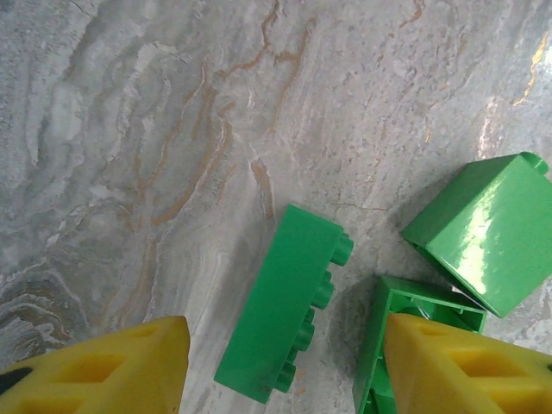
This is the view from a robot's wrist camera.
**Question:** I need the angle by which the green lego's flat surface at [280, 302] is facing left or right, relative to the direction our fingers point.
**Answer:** left by 8 deg

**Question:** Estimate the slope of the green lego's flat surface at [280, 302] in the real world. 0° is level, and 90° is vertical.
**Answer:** 3 deg

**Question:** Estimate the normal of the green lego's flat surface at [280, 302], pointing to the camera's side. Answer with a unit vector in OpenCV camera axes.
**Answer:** (-0.15, 0.00, -0.99)

